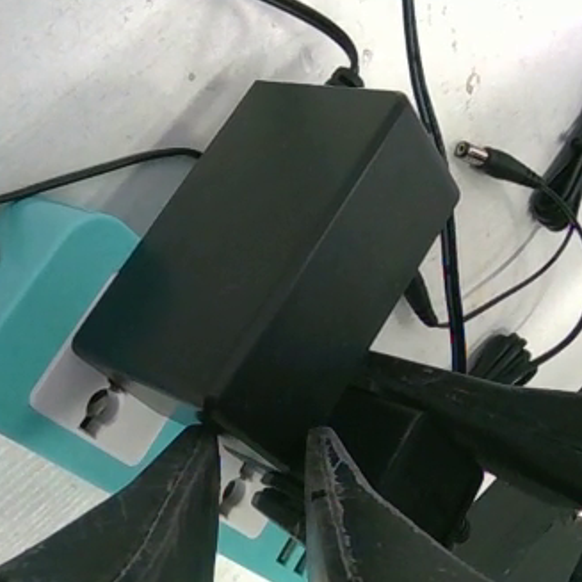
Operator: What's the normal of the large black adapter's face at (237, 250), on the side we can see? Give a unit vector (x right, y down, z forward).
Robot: (-0.38, -0.50, -0.78)
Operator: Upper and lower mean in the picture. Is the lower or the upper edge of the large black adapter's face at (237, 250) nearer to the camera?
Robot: The lower edge.
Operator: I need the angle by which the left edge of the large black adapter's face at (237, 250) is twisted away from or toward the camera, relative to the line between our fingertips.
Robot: Away from the camera by 22°.
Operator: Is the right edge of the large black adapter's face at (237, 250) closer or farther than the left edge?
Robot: Closer.
